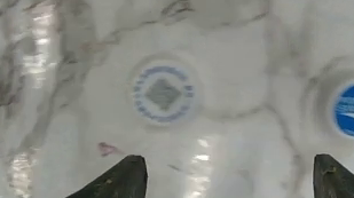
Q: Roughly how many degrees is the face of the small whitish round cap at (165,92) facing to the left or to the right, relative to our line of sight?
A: to the left by 2 degrees
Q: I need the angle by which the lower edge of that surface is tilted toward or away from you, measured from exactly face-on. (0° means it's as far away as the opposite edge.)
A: away from me by 14 degrees
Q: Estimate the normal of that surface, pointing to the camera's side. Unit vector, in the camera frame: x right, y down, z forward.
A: [-0.01, 0.26, -0.97]
